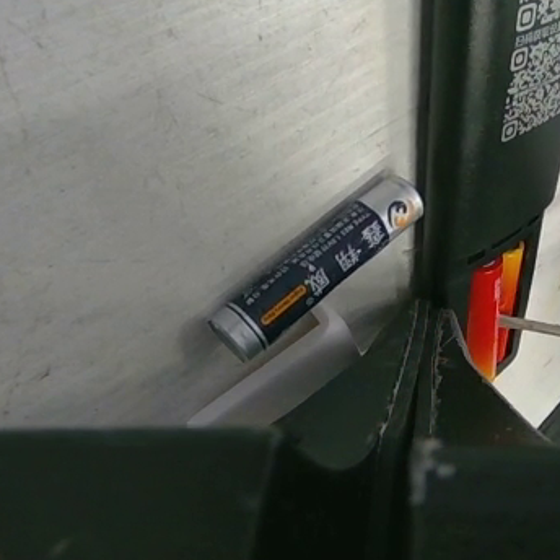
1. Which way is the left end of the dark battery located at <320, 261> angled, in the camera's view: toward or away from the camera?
Toward the camera.
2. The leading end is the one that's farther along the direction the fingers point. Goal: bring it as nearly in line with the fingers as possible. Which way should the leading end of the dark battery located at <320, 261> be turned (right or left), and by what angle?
Turn it 38 deg left.
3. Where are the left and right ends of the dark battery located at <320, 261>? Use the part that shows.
<223, 343> and <411, 184>
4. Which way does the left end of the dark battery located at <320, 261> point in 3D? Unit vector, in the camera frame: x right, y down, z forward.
[-0.73, 0.62, -0.30]
